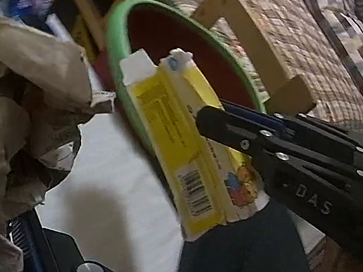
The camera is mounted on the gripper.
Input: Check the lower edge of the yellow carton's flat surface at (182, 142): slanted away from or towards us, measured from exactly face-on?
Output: Away from us.
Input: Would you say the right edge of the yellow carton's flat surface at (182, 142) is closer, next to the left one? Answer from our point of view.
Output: Yes.
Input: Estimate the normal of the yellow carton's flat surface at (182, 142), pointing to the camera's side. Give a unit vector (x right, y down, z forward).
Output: [-0.50, 0.19, -0.84]
